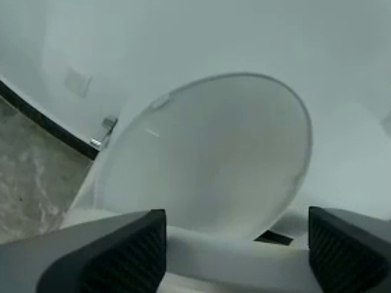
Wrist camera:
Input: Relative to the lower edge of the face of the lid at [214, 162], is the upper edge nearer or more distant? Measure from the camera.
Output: Nearer
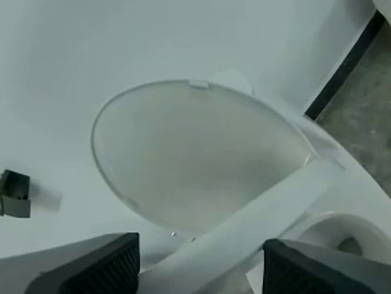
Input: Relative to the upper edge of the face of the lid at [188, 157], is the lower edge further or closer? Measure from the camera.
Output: Further
